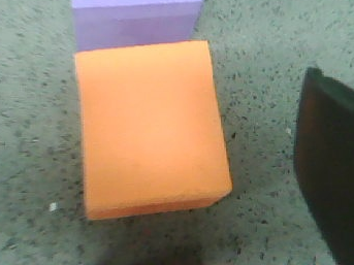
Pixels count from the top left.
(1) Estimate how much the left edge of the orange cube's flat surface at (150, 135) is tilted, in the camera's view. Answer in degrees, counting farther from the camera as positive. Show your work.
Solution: Normal (right, down, forward): x=0.12, y=-0.21, z=-0.97
Result: -4
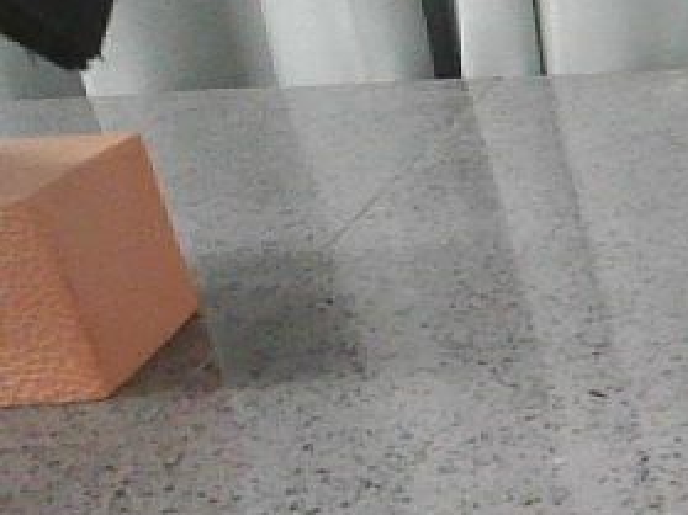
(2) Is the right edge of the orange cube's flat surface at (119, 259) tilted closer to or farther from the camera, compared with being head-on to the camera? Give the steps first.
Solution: Normal (right, down, forward): x=0.91, y=-0.09, z=-0.40
Result: Farther from the camera
